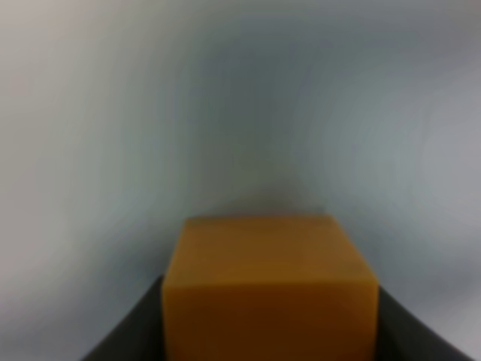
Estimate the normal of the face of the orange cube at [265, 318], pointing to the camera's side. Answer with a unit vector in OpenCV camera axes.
(0.04, 0.24, -0.97)

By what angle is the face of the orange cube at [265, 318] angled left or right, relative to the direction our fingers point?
1° right

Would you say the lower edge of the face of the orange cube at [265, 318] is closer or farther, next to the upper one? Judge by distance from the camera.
Farther

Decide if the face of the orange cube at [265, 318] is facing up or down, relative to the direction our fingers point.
Up

